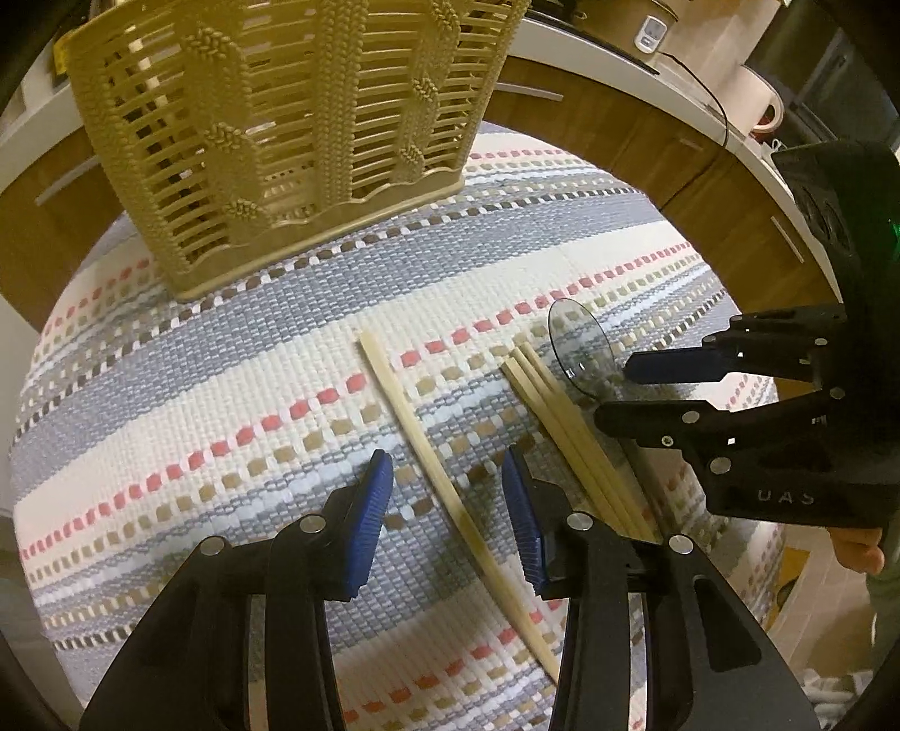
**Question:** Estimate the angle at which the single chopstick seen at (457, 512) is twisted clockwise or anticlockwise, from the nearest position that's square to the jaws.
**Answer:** 32° anticlockwise.

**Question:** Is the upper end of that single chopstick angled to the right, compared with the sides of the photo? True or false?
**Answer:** False.

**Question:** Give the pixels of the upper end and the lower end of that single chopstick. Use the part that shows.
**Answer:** (363, 329) and (561, 682)

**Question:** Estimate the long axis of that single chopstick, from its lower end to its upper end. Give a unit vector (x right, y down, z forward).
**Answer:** [-0.47, -0.85, 0.24]

